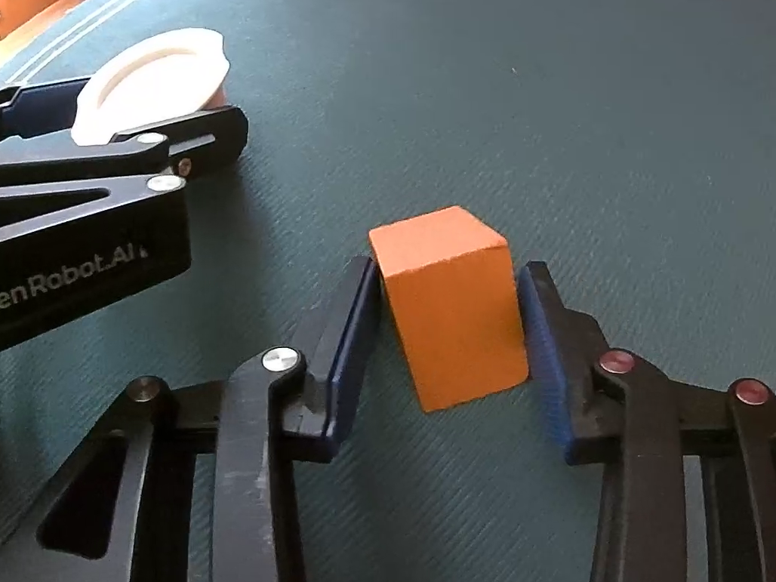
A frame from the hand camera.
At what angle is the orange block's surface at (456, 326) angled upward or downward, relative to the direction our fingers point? 12° up
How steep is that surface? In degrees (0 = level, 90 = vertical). 43°
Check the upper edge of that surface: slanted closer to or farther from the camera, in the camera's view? closer
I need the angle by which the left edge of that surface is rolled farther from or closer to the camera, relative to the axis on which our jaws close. 10° closer
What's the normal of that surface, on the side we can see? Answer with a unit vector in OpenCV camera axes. (0.07, 0.34, -0.94)
